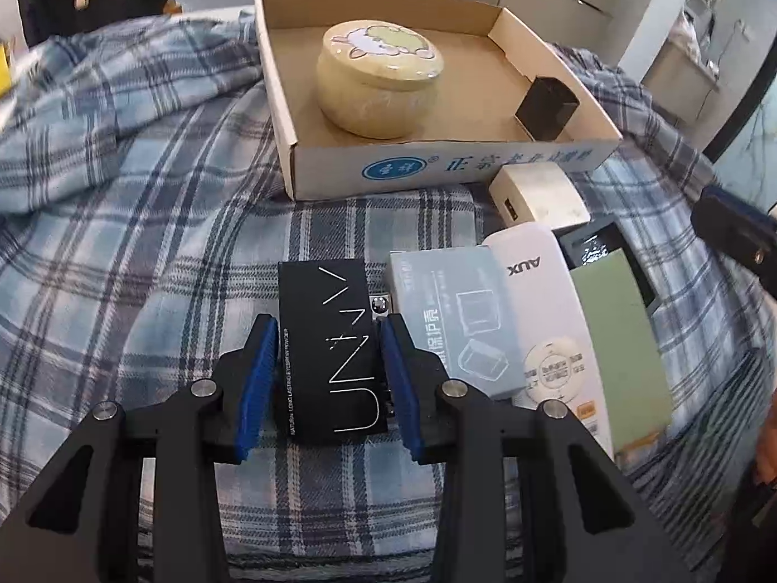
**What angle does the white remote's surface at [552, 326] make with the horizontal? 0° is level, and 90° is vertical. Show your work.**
Normal (right, down, forward): (-0.25, -0.36, -0.90)
Up: (0.22, -0.37, -0.90)
Result: 27 deg

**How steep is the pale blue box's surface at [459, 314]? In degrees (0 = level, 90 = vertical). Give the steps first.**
Normal (right, down, forward): (0.16, -0.39, -0.91)
Up: (0.22, -0.37, -0.90)
Result: 4 deg

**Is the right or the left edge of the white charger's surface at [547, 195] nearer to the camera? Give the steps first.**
Normal (right, down, forward): (0.23, -0.36, -0.90)
Result: the left edge

